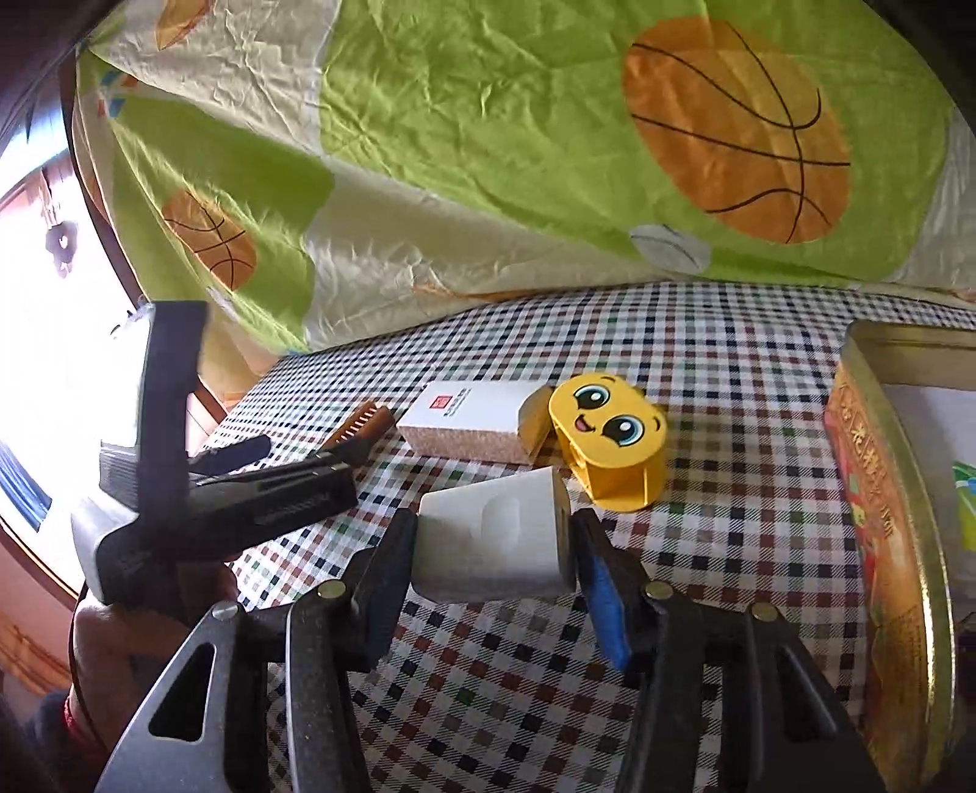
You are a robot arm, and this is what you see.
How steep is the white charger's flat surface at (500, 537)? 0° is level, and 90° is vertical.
11 degrees

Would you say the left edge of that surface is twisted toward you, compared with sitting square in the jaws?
no

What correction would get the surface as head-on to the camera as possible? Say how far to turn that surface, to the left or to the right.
turn it 24 degrees right

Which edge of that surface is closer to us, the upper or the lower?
lower

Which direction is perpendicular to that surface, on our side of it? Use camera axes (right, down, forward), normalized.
x=-0.42, y=-0.60, z=-0.68

